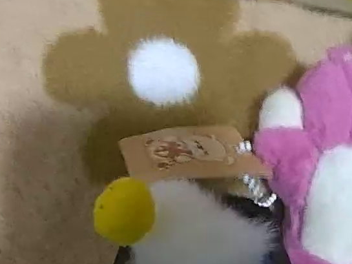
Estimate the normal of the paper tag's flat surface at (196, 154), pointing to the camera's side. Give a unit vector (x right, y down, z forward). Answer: x=0.17, y=-0.86, z=-0.48
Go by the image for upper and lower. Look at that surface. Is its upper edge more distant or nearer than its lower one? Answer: more distant
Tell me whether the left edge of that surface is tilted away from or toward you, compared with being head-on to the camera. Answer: toward
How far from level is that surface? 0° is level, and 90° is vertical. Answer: 41 deg
